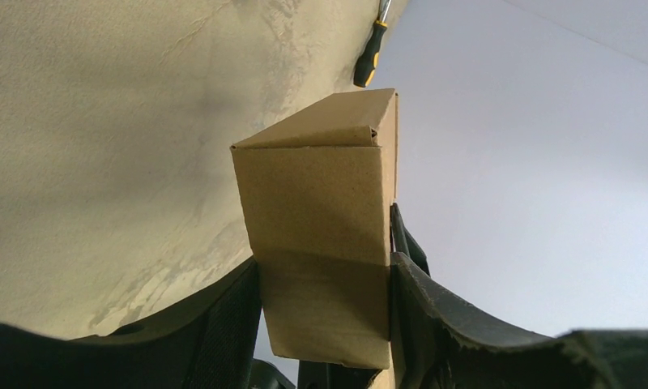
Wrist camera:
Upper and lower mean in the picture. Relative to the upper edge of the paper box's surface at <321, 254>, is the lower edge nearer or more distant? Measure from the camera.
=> more distant
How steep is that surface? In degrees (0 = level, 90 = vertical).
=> 82°
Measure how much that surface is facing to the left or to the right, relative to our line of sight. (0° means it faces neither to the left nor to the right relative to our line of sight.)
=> left by 14°
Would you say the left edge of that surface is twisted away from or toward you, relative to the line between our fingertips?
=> away
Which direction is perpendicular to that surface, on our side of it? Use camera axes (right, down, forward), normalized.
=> [-0.20, 0.37, -0.91]
